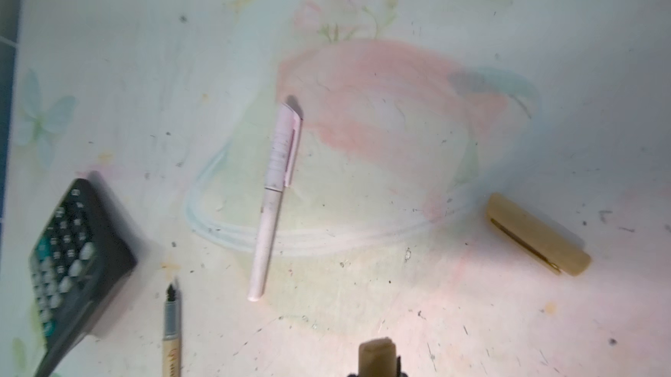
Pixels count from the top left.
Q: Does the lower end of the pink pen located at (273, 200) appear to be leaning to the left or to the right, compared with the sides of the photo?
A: To the left.
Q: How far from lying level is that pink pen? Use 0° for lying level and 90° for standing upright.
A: 2 degrees.
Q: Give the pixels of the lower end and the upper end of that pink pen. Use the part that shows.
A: (254, 301) and (294, 96)
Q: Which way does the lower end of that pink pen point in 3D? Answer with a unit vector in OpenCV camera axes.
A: x=-0.24, y=0.97, z=-0.04
